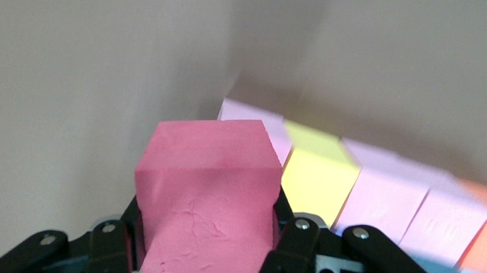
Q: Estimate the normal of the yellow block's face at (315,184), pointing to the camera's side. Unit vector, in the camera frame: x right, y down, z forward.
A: (0.01, 0.46, -0.89)
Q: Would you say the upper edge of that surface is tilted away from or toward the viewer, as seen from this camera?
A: toward the viewer
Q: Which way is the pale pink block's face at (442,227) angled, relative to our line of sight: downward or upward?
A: downward
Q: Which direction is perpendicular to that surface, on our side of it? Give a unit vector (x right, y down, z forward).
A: (0.02, 0.44, -0.90)
